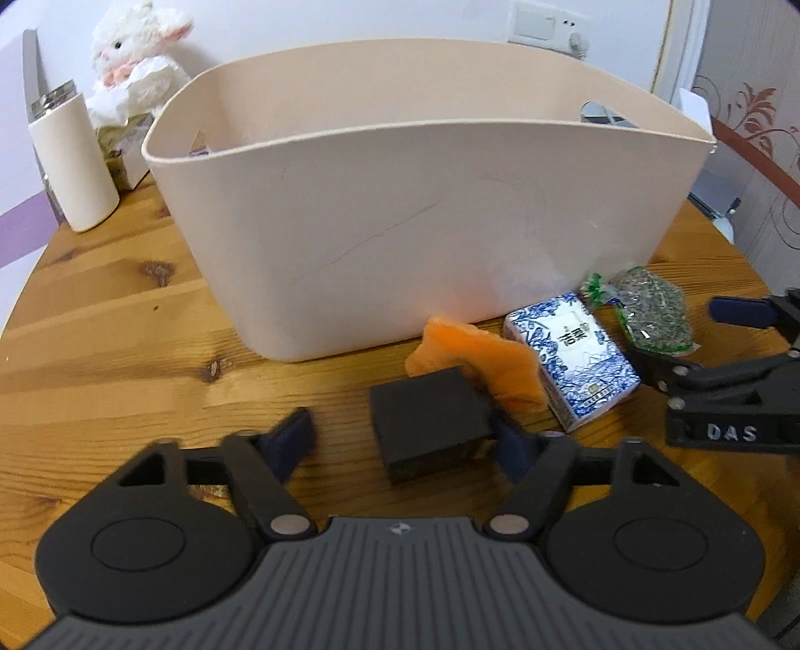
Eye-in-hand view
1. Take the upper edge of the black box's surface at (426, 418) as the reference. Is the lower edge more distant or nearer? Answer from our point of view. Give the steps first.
Normal (right, down, forward): (-0.03, -0.61, -0.79)
Result: Nearer
